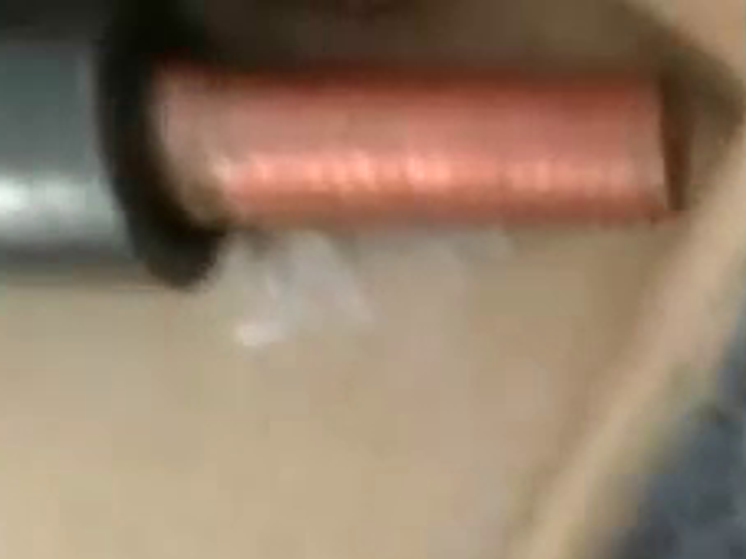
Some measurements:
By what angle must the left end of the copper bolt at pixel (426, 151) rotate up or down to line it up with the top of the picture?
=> Turn it 1° up.
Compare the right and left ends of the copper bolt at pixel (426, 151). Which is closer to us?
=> Right.
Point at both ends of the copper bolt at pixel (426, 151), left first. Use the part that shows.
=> (157, 158) and (673, 145)
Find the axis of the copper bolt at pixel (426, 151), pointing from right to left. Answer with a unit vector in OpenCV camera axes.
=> [-0.93, 0.07, 0.35]
